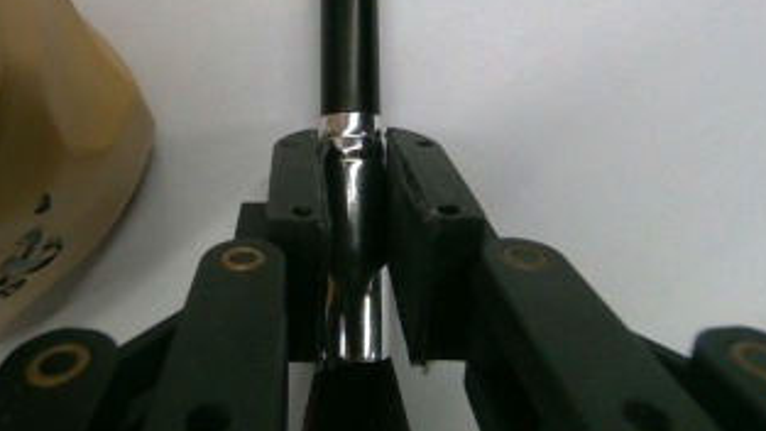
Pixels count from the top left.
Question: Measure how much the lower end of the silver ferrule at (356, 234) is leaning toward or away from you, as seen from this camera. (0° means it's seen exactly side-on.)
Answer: Away by 4 deg

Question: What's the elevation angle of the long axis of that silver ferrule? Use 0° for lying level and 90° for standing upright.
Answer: 2 deg

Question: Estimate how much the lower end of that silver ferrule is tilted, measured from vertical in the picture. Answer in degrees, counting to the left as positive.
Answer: -1

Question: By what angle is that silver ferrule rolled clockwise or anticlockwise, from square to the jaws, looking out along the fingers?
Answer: 0 deg

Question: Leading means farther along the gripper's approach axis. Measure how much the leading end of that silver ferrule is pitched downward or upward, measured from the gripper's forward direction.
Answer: Up by 67 deg

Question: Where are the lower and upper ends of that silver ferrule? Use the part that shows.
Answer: (357, 364) and (355, 113)

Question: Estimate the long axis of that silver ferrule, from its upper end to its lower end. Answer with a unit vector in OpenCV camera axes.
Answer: x=0.01, y=1.00, z=0.03

